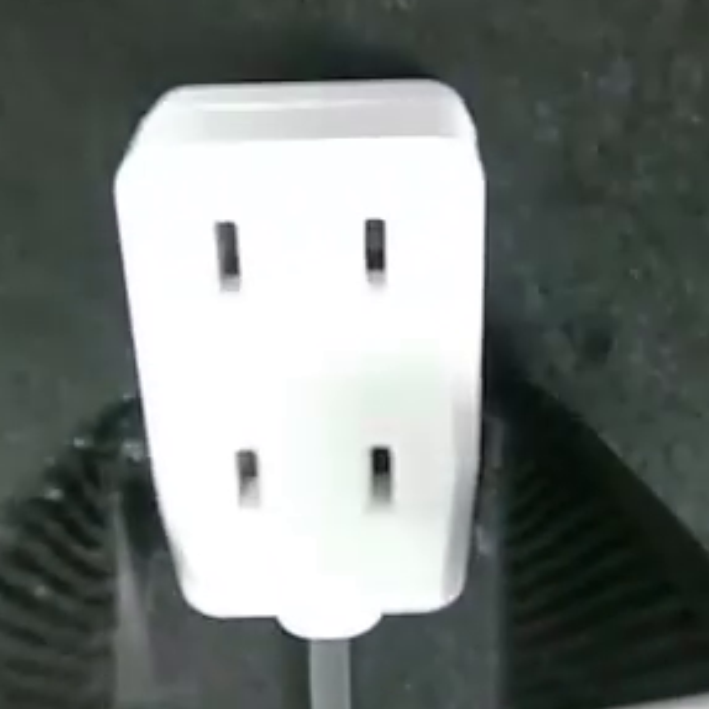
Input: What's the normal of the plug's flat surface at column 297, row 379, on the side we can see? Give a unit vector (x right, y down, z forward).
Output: [-0.06, 0.53, -0.85]
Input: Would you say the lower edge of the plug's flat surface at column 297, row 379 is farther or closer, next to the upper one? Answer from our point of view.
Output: Farther.
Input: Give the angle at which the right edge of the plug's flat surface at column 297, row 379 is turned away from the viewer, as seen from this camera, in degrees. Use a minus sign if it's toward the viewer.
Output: -7
